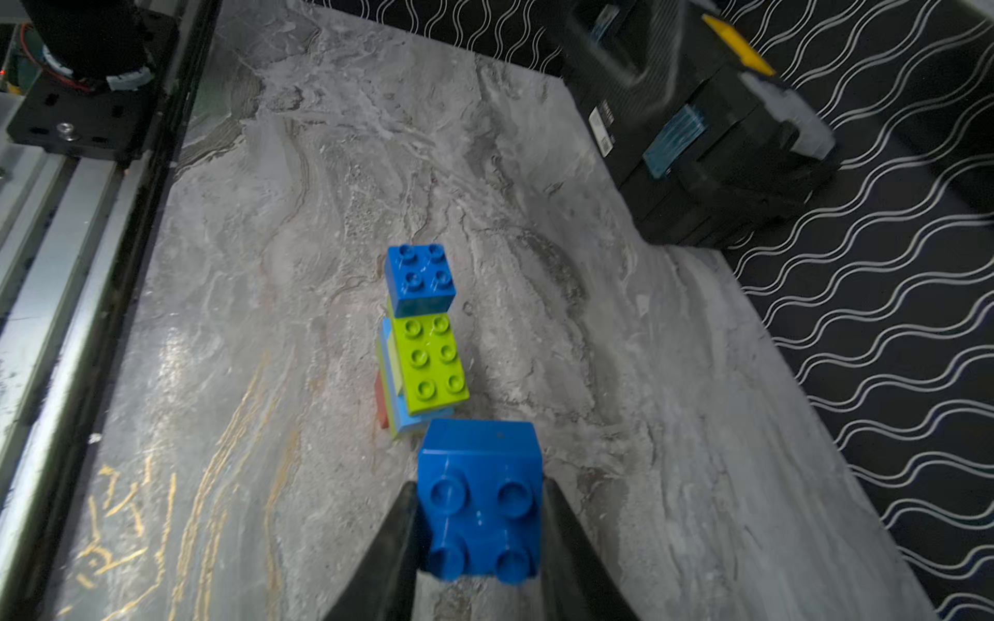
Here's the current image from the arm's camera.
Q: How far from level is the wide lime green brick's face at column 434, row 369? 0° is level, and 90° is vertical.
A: 3°.
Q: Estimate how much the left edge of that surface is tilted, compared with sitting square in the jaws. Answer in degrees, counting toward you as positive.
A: 19
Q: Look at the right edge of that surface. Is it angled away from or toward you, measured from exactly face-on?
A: Away.
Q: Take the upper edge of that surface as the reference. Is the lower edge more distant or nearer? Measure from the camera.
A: Nearer.
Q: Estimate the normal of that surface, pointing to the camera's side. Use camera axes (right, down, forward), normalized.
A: x=0.36, y=-0.45, z=-0.82
